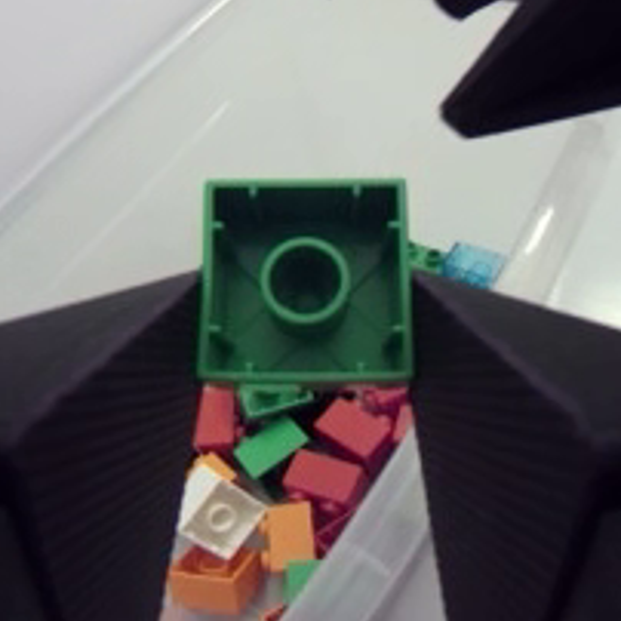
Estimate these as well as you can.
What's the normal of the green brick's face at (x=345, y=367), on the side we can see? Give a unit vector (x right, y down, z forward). x=0.00, y=-0.21, z=-0.98
